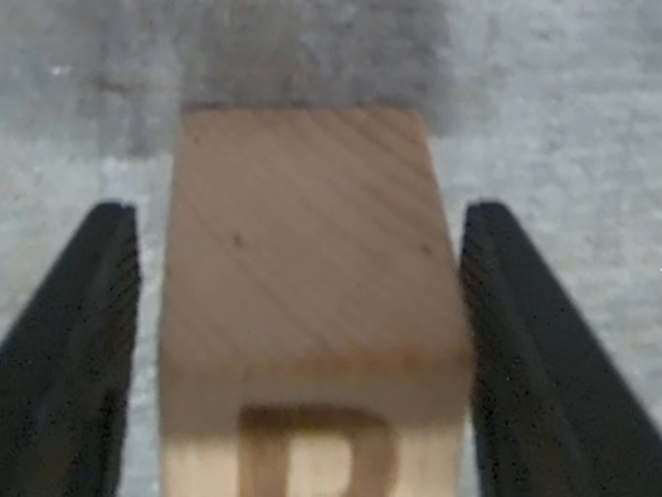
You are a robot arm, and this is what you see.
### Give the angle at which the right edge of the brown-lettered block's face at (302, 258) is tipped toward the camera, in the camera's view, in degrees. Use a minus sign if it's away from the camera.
-5

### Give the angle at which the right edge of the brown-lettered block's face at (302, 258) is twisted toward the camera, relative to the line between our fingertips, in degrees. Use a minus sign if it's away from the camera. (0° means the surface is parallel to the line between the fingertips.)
-4

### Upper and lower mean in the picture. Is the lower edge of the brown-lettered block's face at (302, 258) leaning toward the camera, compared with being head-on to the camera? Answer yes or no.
yes

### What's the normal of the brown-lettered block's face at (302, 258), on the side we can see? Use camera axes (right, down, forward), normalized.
(0.09, -0.65, -0.76)

